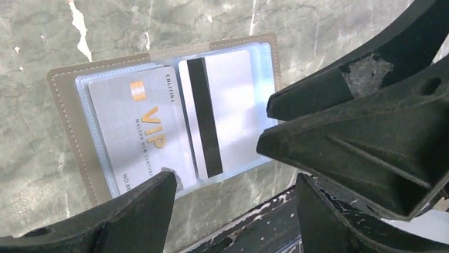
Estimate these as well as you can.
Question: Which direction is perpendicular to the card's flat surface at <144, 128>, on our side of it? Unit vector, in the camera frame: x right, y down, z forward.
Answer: [0.55, 0.13, -0.82]

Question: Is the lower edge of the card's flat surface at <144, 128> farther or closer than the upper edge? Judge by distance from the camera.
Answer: farther

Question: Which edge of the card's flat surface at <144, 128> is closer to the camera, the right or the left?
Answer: left

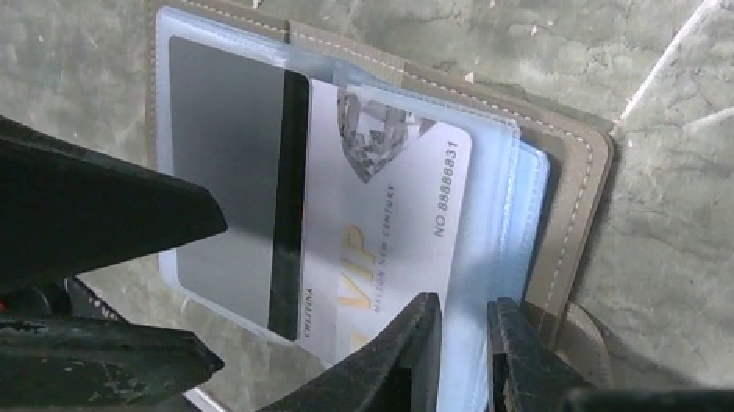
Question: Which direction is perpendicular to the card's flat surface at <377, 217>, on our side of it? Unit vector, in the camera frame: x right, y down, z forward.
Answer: [-0.69, 0.21, -0.69]

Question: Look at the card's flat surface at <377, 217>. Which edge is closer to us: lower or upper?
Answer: upper

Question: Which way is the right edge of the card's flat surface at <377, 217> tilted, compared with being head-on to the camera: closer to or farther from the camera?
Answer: closer

